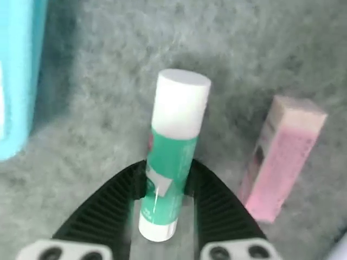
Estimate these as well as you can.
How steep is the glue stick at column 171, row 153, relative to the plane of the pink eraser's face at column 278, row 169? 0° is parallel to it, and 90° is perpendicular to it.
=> 2°.
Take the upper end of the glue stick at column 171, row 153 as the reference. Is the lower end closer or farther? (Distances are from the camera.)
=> Farther.
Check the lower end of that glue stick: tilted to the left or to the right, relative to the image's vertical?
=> To the left.
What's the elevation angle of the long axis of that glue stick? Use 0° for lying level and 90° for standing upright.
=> 3°.
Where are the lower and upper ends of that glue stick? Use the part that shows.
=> column 154, row 241 and column 187, row 70
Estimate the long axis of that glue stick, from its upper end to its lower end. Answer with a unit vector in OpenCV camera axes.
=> x=-0.16, y=0.85, z=0.50
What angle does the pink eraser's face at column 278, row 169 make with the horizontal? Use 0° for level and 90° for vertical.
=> 3°.
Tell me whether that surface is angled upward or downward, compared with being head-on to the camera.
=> Downward.
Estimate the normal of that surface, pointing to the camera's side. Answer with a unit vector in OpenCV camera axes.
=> x=-0.12, y=0.46, z=-0.88
